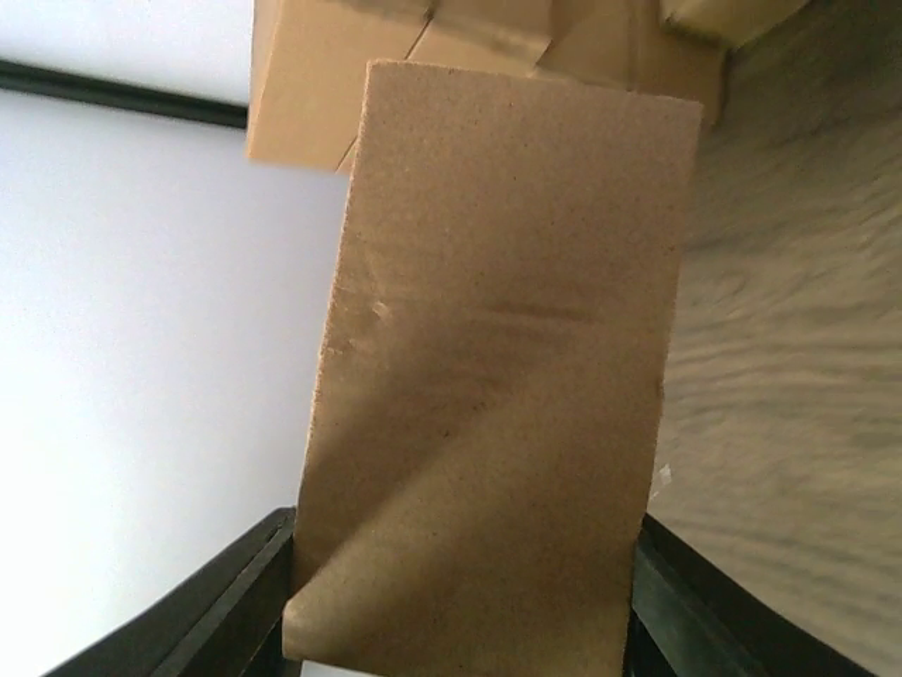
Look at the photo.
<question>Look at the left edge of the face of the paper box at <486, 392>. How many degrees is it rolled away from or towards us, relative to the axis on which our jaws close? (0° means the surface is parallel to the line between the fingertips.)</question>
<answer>Away by 1°</answer>
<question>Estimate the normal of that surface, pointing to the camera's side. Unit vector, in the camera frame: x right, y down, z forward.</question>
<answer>[-0.03, -0.05, -1.00]</answer>
